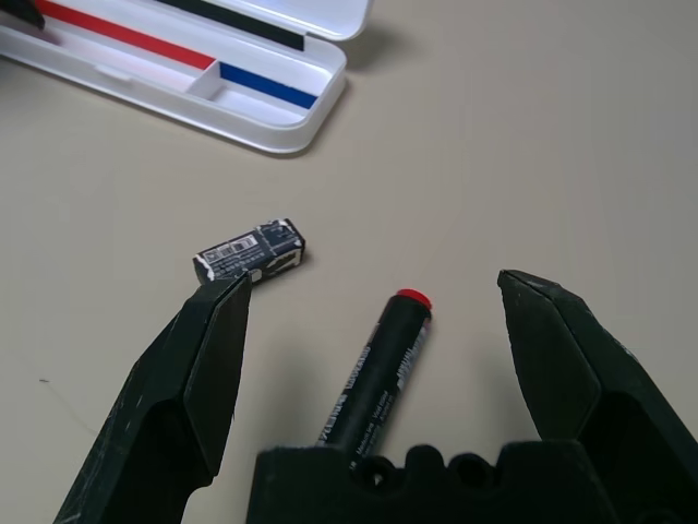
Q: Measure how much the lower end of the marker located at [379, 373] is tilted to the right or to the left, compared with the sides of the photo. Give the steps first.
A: Ends: lower [339, 461]; upper [416, 291]
Result: 24° to the left
